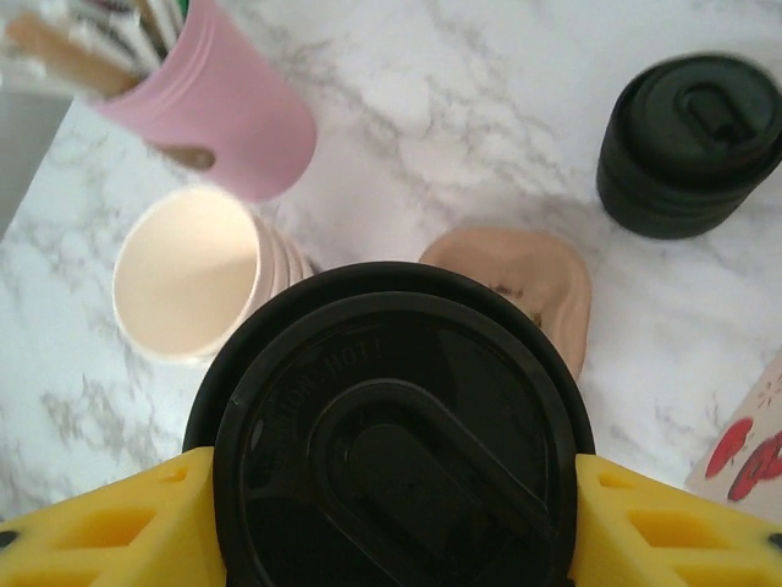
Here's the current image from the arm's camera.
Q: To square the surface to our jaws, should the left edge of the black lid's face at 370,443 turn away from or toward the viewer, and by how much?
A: Turn it away from the viewer by 3 deg
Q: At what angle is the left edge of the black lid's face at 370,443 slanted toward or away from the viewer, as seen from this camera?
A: 0 deg
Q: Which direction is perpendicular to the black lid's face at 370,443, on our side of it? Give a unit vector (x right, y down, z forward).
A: (0.05, -0.24, -0.97)
